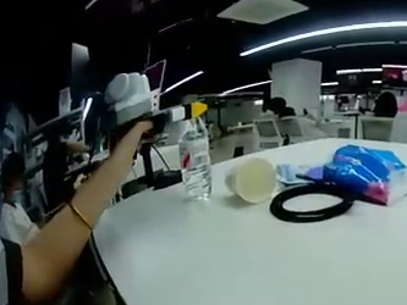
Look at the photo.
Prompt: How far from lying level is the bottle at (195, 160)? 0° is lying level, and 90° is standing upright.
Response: 81°

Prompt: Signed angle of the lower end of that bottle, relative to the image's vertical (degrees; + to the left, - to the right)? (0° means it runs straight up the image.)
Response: -6

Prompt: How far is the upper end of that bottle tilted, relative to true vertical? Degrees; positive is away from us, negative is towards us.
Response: 9

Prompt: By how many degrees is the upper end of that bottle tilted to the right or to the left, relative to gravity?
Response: 0°

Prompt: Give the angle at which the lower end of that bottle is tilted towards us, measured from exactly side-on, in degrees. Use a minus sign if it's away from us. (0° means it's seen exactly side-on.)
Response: 2

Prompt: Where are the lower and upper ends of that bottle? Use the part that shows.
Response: (200, 200) and (192, 119)

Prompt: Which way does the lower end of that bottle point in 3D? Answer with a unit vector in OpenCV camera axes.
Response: x=0.14, y=0.99, z=-0.05

